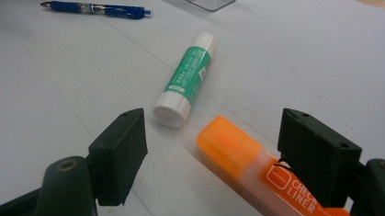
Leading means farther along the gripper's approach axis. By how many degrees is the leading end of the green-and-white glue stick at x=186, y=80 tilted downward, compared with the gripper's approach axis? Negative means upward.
-36
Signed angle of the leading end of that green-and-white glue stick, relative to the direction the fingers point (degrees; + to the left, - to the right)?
-22
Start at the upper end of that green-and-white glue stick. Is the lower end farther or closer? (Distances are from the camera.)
closer
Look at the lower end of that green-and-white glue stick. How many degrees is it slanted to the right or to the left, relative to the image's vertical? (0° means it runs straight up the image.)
to the left by 26°
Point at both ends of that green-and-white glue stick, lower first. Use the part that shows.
x=165, y=125 and x=209, y=33
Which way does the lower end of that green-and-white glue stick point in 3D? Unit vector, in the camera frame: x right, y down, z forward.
[-0.31, 0.77, -0.56]
